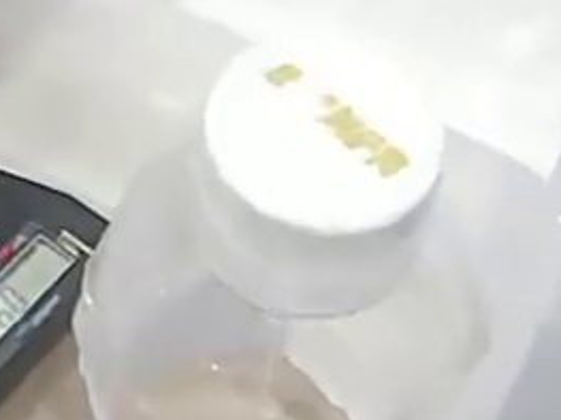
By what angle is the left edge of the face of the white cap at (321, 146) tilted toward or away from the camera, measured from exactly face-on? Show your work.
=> Normal (right, down, forward): [0.06, -0.42, -0.91]
Result: Toward by 6 degrees
